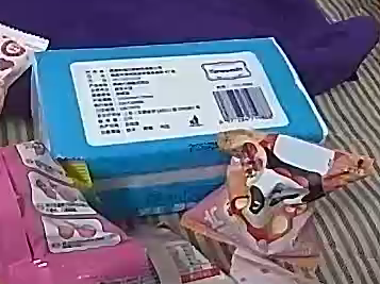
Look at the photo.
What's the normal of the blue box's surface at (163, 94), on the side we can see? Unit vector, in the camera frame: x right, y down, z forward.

x=0.17, y=-0.66, z=-0.73

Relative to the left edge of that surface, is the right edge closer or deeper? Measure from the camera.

Deeper

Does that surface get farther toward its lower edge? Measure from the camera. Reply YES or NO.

NO

